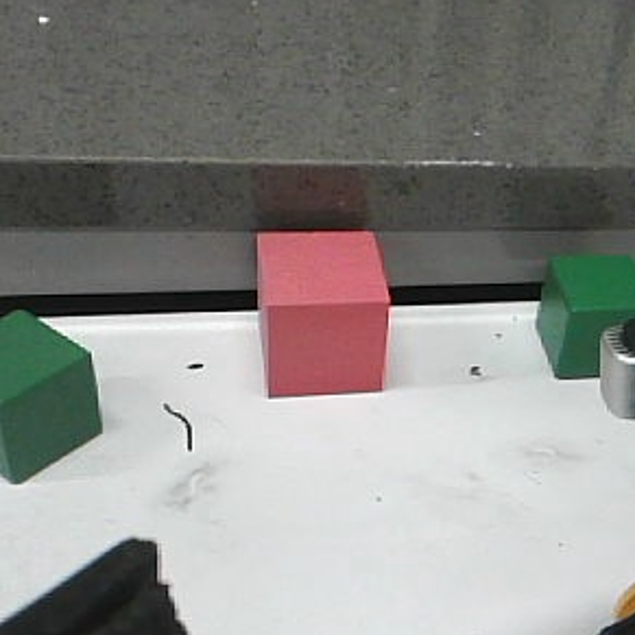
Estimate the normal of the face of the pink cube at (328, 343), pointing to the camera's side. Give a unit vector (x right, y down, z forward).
(0.10, 0.64, -0.77)
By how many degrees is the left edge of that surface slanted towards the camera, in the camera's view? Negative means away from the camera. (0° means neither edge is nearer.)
8
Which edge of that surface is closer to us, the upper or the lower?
Upper.
